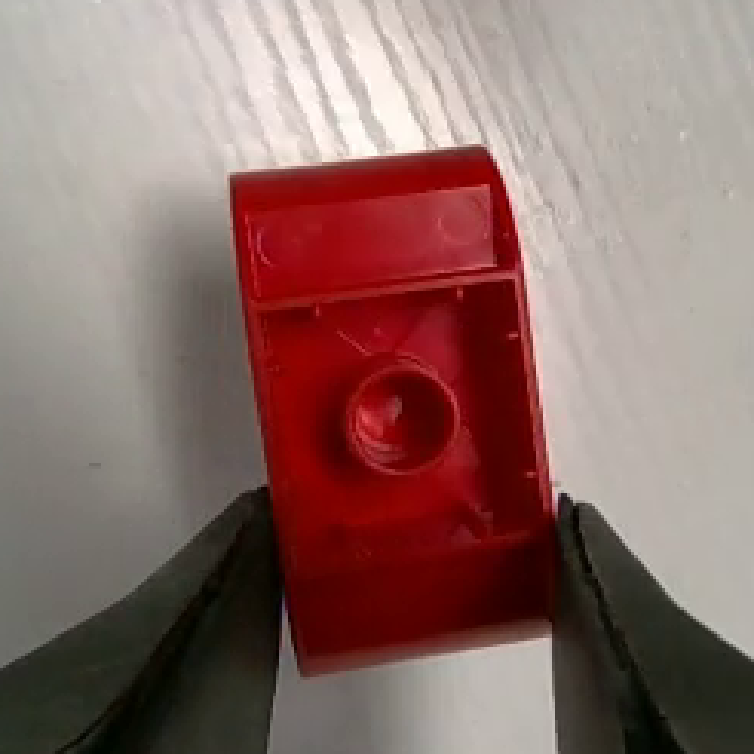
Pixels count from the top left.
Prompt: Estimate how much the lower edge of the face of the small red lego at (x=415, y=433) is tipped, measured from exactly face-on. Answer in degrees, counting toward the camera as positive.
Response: -8

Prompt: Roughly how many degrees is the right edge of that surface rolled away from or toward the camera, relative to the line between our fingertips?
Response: Away by 9°

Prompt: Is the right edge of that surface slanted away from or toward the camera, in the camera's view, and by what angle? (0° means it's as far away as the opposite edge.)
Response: Away by 7°

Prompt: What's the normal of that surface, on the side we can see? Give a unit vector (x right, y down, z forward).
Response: x=0.08, y=0.09, z=-0.99

